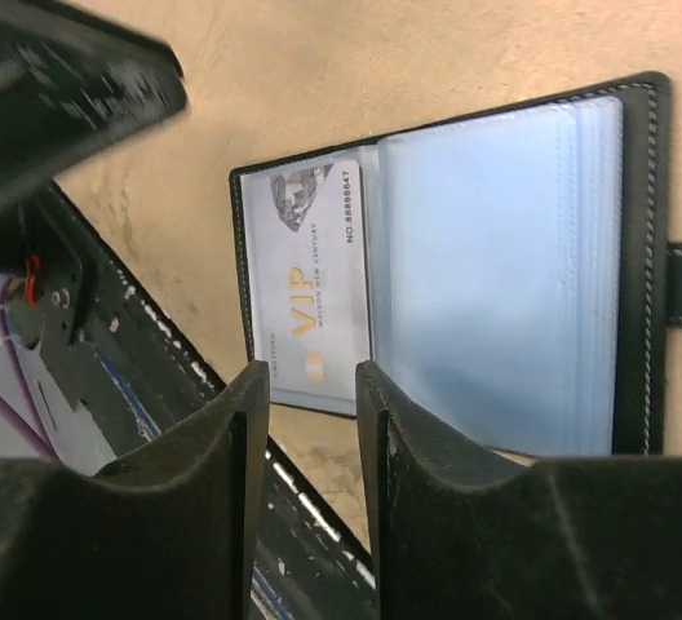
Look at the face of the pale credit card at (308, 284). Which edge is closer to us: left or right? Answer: Right.
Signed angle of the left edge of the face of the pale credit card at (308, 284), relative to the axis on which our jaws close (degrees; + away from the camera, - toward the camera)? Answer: 41
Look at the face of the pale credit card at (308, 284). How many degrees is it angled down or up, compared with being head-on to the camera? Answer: Down by 7 degrees.
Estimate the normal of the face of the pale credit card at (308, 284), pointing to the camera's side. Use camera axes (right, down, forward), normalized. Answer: x=-0.63, y=0.13, z=-0.77
